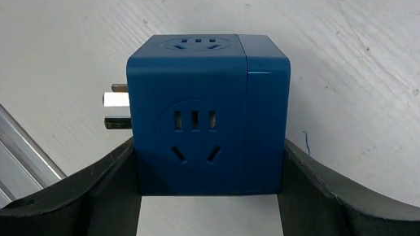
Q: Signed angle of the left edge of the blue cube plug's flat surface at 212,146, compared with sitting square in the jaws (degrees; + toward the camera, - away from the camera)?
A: -1
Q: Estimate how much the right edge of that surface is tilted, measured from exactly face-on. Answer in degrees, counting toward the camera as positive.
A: 1
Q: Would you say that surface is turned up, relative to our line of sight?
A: nope
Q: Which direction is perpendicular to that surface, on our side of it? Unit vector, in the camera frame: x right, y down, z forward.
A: [-0.02, 0.39, -0.92]
